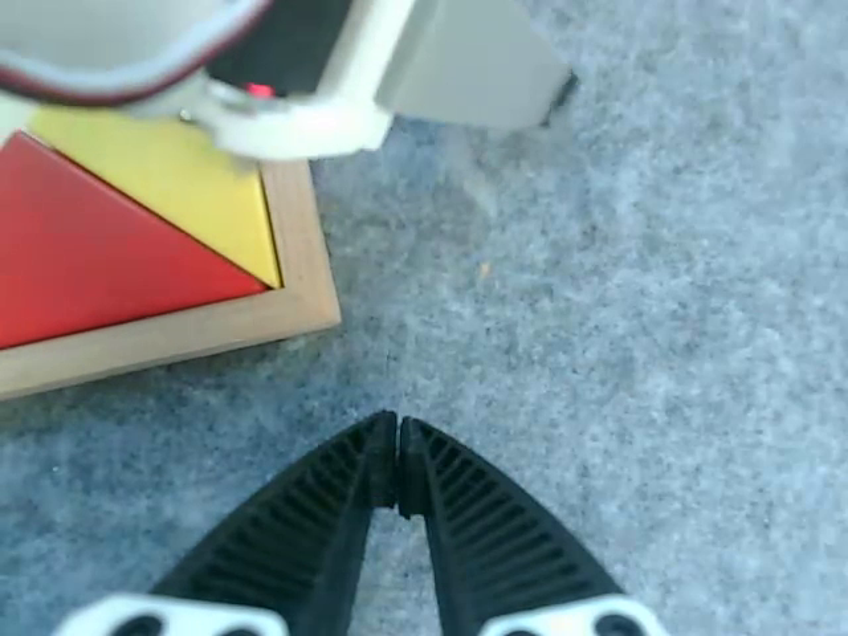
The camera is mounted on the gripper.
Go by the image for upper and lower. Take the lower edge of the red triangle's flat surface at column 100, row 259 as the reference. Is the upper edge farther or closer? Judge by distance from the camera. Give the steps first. Normal (right, down, forward): (-0.02, -0.13, -0.99)
Result: Farther
